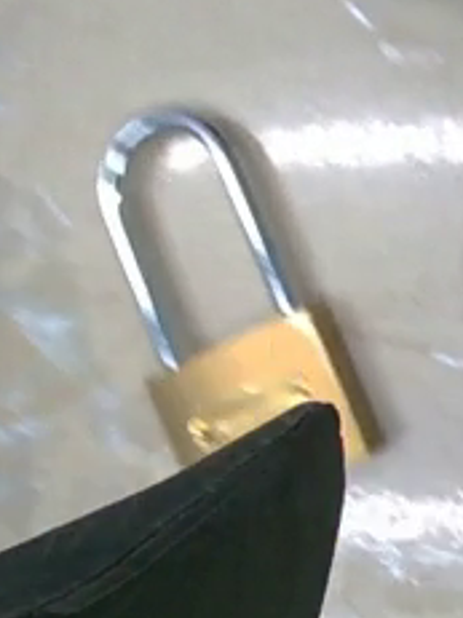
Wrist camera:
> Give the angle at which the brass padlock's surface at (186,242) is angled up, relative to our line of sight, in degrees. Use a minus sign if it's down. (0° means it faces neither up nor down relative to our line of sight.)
-2
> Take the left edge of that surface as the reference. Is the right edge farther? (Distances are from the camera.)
nope
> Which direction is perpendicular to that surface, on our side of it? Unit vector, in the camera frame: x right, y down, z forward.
(-0.52, 0.08, -0.85)
